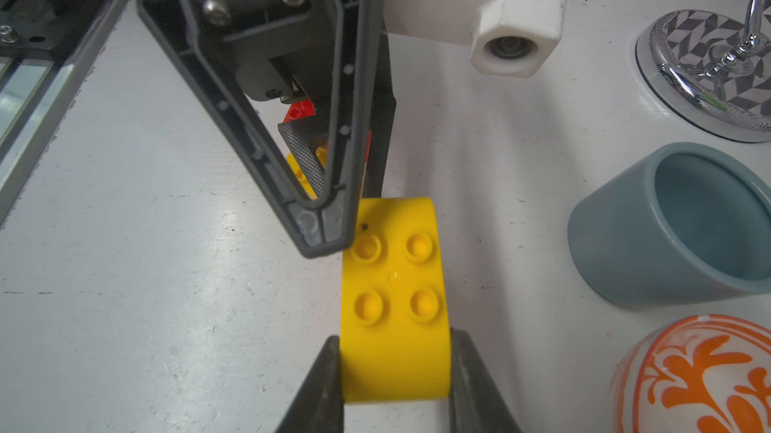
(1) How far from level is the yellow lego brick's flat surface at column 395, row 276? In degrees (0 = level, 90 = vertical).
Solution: 4°
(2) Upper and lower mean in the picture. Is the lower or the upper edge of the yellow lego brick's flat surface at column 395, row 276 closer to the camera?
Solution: Lower
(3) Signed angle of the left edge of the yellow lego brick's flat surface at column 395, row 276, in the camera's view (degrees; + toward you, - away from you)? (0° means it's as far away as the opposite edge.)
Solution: 6
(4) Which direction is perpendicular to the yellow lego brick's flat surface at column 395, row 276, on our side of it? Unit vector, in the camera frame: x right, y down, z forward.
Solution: [0.08, -0.31, -0.95]
